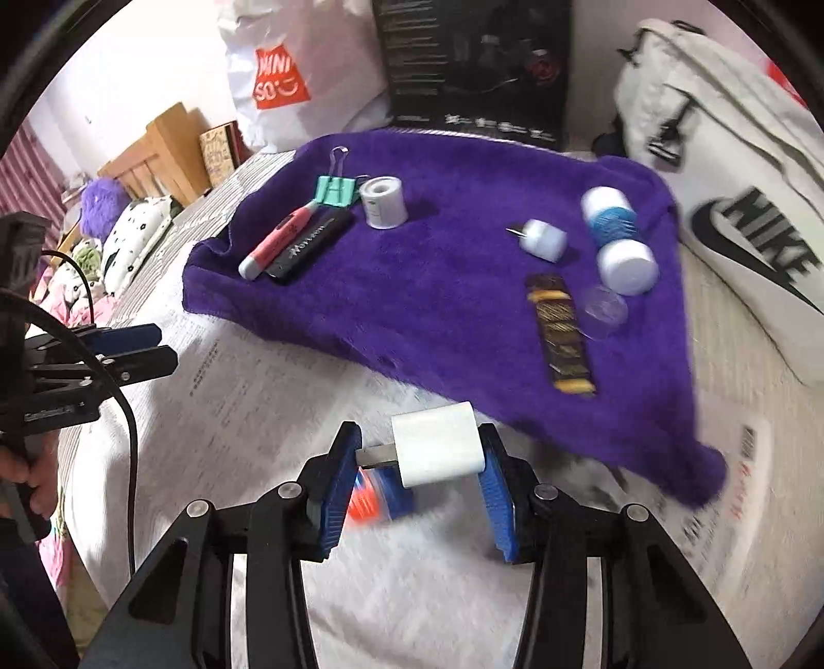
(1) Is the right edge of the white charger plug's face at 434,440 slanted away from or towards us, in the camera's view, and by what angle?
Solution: 0 deg.
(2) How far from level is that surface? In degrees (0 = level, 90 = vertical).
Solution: 6 deg.
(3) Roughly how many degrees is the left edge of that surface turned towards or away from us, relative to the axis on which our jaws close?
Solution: Away by 3 deg.
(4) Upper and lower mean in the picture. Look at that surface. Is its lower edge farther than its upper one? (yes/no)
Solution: No.
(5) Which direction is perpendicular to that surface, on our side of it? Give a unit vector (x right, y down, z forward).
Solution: (-0.07, -0.49, -0.87)
